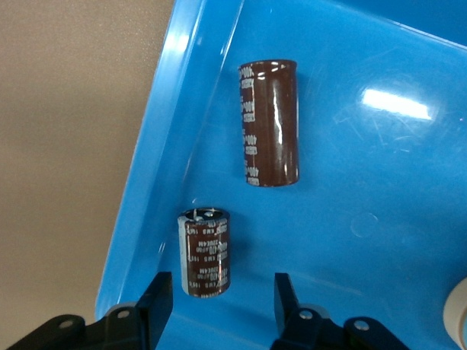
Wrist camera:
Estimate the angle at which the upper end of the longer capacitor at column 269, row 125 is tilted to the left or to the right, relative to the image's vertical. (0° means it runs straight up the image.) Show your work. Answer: Ends: upper column 268, row 60; lower column 270, row 186
Result: to the left by 1 degree
